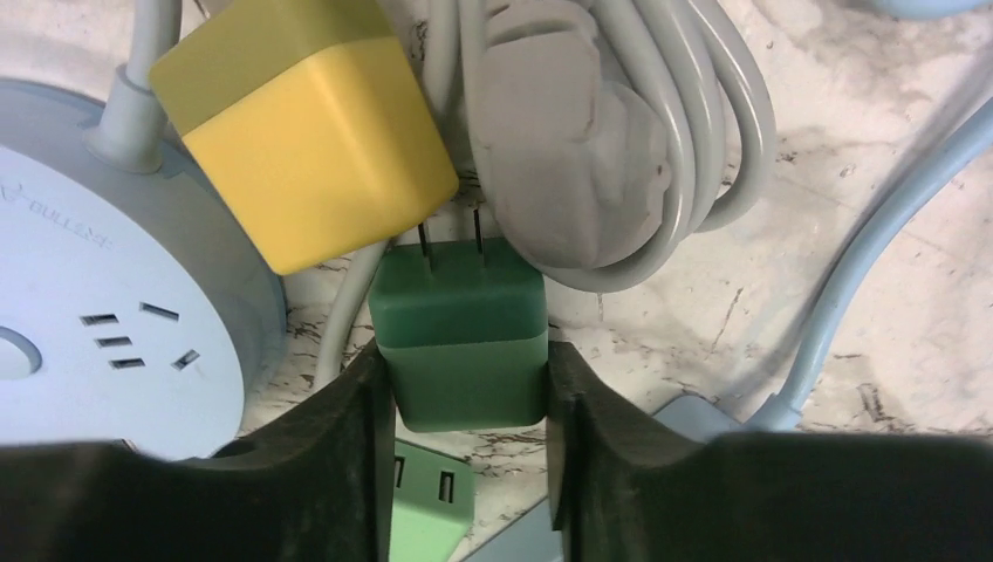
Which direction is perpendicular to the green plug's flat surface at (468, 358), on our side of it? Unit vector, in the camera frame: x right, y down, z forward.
x=0.03, y=0.49, z=-0.87
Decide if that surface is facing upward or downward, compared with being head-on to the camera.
Down
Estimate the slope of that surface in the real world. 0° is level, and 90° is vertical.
2°
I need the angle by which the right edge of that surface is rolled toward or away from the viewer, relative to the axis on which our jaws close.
Away by 1°
